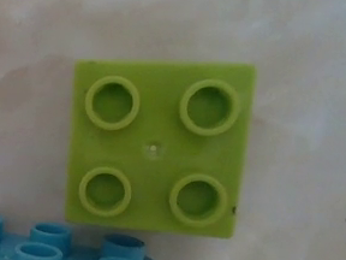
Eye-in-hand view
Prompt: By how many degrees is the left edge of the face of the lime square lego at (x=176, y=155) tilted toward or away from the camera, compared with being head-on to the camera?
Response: Toward by 4 degrees.

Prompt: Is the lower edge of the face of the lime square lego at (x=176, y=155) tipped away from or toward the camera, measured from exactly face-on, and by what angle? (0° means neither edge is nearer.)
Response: Away by 3 degrees.

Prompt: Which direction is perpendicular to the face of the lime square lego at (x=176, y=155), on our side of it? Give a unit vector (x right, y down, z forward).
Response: [0.06, 0.01, -1.00]

